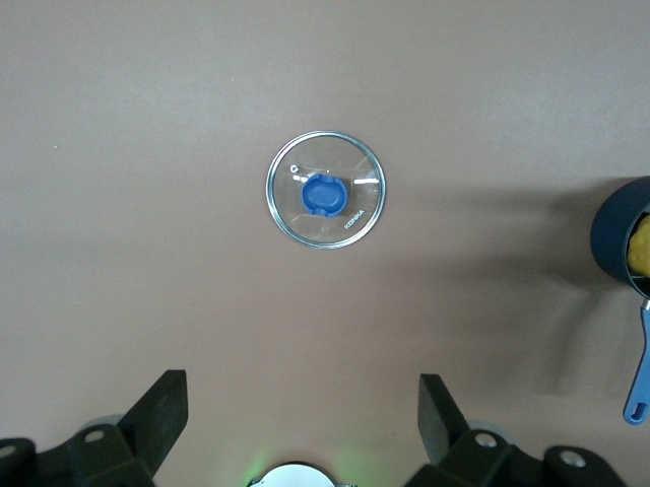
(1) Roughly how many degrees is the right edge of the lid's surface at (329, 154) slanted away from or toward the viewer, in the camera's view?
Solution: toward by 3 degrees
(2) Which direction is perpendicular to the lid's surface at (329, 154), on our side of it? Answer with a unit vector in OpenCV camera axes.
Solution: (-0.06, 0.23, -0.97)
